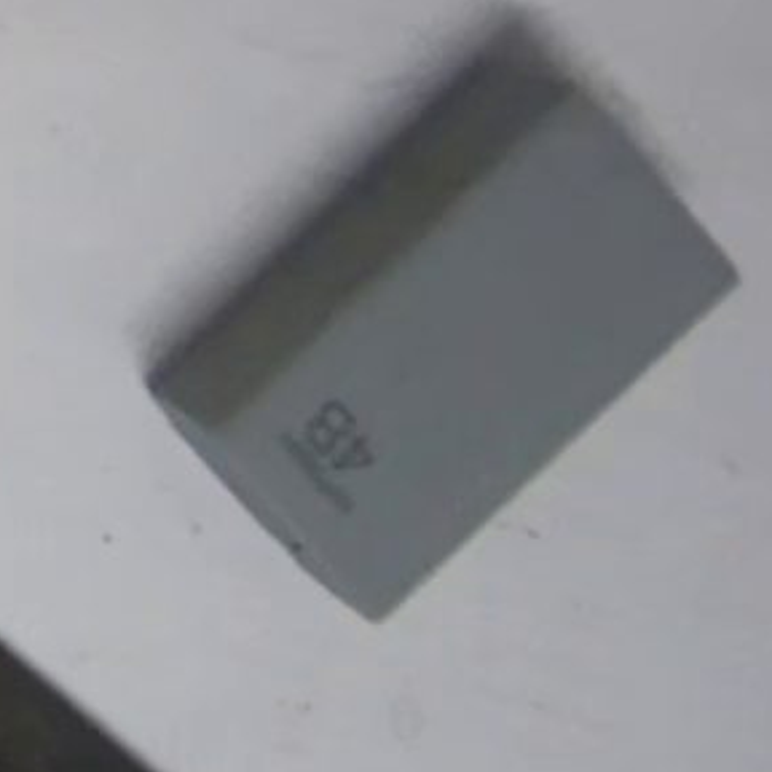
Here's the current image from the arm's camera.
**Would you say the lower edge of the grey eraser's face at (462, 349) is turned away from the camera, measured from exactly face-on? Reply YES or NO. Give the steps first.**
Normal (right, down, forward): x=0.59, y=0.35, z=-0.72
Result: YES

